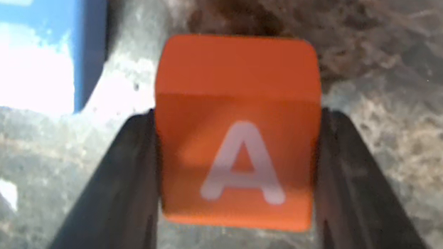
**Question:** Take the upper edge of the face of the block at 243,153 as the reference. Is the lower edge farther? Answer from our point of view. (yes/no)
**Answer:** Yes

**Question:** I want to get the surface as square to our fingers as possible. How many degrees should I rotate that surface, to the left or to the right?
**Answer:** Turn it 1° to the right

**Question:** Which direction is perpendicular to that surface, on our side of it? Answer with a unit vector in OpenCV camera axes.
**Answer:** (-0.04, 0.63, -0.78)

